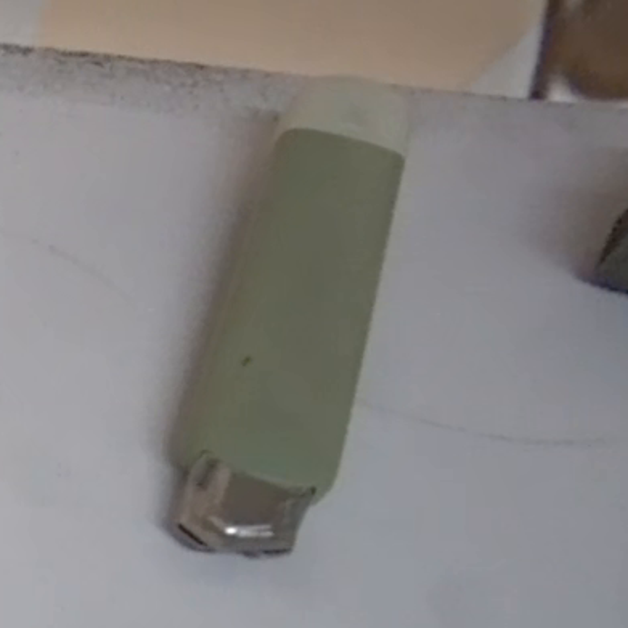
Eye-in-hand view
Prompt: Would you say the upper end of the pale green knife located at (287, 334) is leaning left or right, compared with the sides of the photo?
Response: right

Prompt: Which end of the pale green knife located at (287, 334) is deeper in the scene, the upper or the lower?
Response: upper

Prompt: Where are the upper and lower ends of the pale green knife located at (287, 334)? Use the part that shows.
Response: (354, 80) and (230, 553)

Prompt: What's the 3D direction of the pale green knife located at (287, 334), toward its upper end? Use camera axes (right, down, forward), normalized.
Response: x=0.06, y=-0.53, z=0.85

